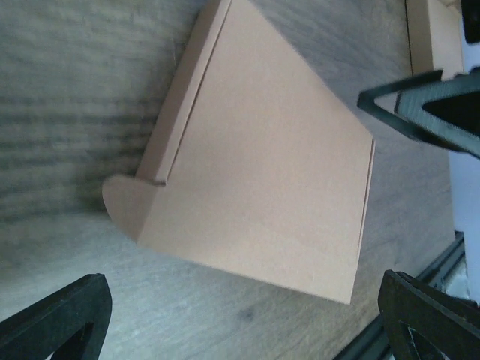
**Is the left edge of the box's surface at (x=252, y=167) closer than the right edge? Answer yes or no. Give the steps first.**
Normal (right, down, forward): (0.66, -0.06, -0.74)
Result: yes

